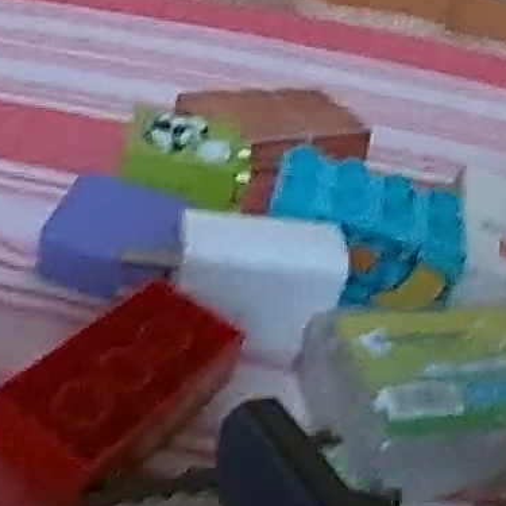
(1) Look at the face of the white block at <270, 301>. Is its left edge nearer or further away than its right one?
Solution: Nearer
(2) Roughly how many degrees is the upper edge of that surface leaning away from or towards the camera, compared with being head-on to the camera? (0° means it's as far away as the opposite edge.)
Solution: 38° towards
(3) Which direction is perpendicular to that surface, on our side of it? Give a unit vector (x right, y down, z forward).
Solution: (0.14, 0.56, -0.82)
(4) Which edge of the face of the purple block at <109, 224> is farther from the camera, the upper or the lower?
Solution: Upper
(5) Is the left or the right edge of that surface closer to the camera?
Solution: Left
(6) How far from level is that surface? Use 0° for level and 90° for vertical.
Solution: 4°
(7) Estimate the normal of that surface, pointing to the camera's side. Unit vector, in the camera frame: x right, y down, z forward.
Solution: (0.23, -0.75, -0.63)
